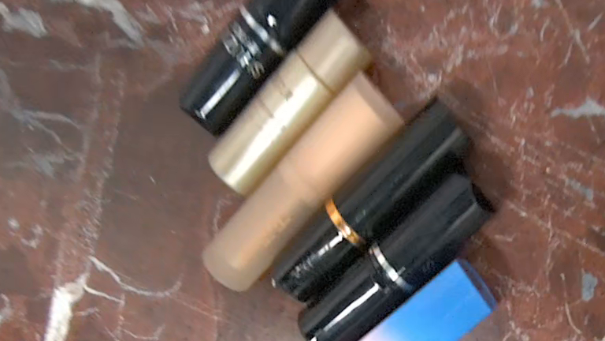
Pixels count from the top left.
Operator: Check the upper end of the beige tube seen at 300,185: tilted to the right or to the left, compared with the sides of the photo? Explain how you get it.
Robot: Ends: upper 379,90; lower 219,282
Result: Right
